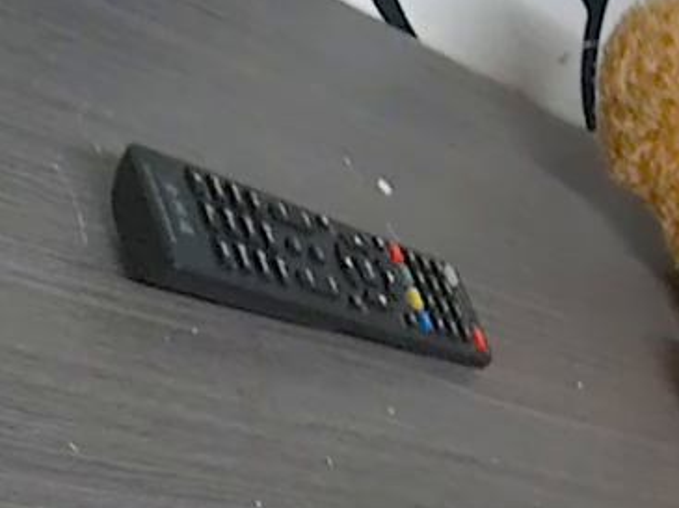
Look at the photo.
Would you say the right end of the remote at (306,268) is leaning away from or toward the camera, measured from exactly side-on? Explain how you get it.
Ends: right (498,331); left (109,205)
Axis, left to right (right, down, forward): (0.66, 0.21, 0.72)
Result: away from the camera
